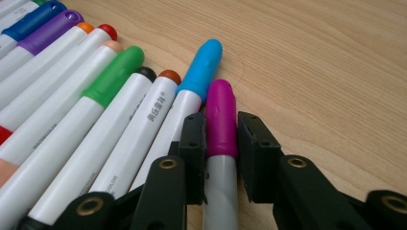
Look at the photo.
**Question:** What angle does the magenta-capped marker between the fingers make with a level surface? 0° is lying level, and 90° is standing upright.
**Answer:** 5 degrees

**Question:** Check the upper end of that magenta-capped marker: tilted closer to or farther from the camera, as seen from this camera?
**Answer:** farther from the camera

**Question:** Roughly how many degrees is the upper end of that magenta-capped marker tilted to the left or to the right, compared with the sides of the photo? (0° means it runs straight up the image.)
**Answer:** 3 degrees to the left

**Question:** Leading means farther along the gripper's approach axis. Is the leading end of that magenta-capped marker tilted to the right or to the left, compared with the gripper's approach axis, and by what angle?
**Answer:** 0 degrees

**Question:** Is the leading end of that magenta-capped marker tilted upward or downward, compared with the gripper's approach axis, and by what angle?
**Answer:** 36 degrees upward

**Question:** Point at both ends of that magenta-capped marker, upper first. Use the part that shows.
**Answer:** (218, 79) and (223, 157)

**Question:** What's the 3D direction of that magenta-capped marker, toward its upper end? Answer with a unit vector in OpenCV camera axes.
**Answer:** [0.01, -0.80, 0.59]

